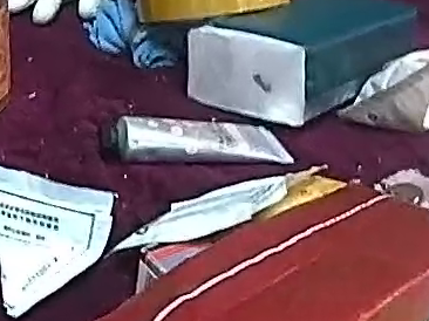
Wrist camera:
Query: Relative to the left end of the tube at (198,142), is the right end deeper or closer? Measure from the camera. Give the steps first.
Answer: Ends: right (295,149); left (101,138)
Axis, left to right (right, down, forward): x=0.89, y=0.04, z=0.45
Result: deeper
